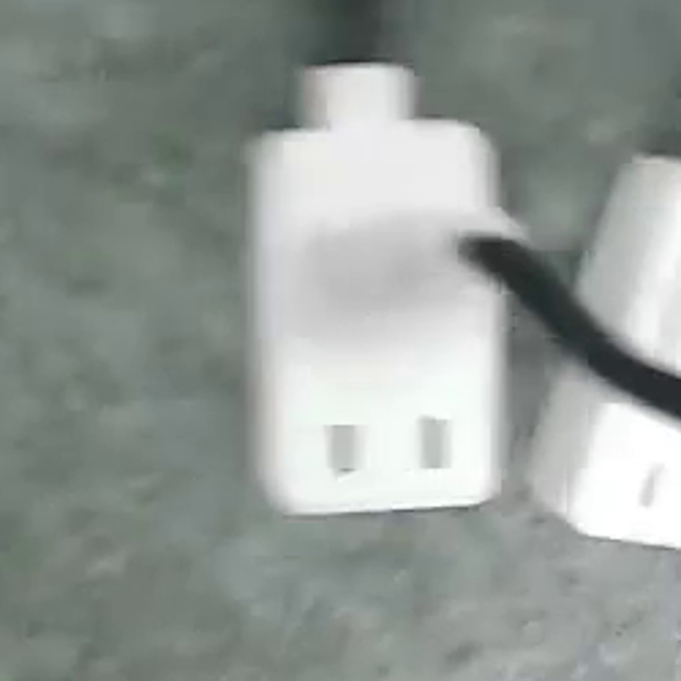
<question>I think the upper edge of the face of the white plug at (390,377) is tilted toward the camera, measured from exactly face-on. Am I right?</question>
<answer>yep</answer>
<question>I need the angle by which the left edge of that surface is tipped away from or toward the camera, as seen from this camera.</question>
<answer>toward the camera by 6°</answer>
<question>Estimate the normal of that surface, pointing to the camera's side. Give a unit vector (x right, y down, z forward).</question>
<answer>[0.07, 0.20, -0.98]</answer>
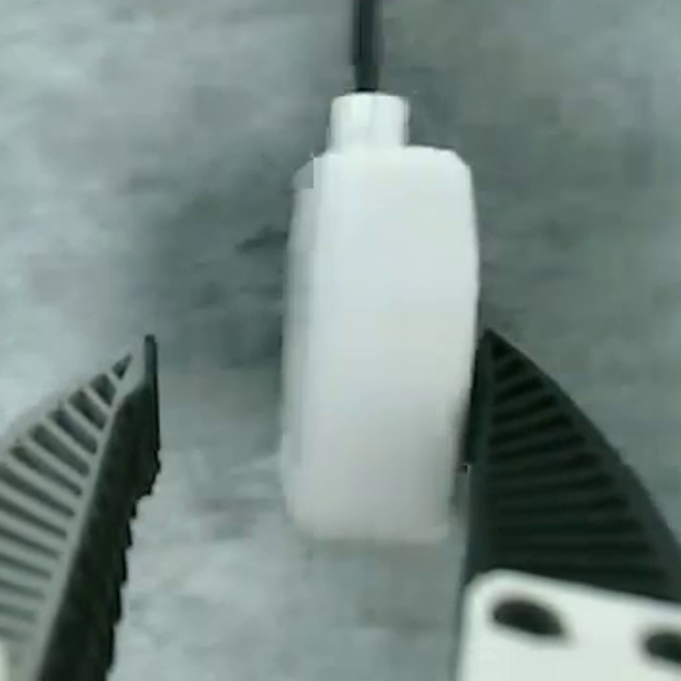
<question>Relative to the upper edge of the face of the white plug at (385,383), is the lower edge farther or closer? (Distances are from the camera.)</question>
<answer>farther</answer>
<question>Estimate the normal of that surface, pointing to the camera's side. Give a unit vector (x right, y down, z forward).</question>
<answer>[0.06, 0.18, -0.98]</answer>
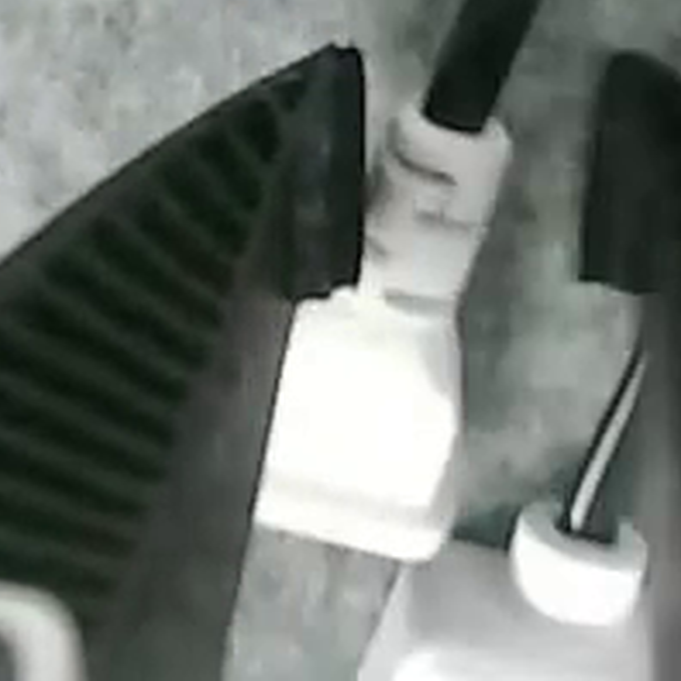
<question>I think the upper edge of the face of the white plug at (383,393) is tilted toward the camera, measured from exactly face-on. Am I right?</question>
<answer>yep</answer>
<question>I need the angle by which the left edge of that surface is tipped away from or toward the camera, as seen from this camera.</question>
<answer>away from the camera by 2°</answer>
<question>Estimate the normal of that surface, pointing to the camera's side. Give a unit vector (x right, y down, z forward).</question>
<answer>[-0.05, 0.55, -0.84]</answer>
